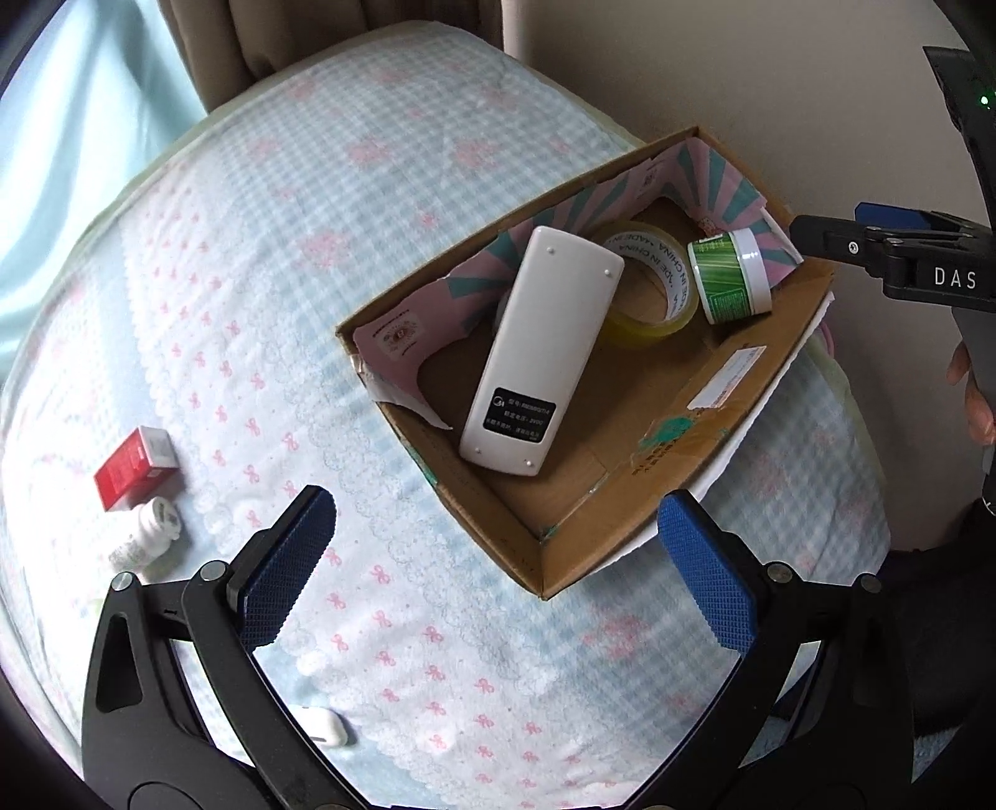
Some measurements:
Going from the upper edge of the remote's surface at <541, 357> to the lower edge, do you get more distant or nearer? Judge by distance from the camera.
More distant

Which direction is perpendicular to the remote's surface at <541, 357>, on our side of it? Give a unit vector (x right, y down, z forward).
[0.03, 0.39, -0.92]

